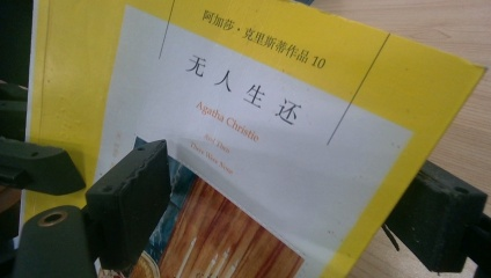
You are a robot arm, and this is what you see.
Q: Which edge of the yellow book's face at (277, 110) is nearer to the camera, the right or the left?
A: Right
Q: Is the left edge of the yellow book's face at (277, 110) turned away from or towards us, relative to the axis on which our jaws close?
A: Away
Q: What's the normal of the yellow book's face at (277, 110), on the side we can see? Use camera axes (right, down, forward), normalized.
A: x=-0.40, y=0.13, z=-0.91
